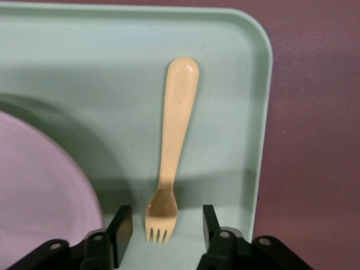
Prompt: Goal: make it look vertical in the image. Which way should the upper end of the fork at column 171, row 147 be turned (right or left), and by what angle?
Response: Turn it 8° left.

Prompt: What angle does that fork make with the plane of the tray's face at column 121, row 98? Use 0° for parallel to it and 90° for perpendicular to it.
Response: 0°.

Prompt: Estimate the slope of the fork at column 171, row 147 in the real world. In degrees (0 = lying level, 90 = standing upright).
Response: 1°.

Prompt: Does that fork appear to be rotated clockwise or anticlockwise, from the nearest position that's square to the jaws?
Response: Clockwise.

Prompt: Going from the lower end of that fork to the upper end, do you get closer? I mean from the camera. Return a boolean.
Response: True

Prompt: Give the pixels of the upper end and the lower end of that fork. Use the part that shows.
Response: column 184, row 57 and column 157, row 242

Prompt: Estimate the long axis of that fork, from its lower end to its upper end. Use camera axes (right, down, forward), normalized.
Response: [0.15, -0.96, -0.26]

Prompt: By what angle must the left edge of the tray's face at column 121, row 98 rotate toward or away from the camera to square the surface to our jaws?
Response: Turn it 2° away from the camera.

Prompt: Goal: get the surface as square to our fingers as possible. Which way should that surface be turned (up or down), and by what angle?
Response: Turn it 9° up.

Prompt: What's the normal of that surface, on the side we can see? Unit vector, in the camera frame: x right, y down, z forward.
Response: [0.03, 0.26, -0.97]

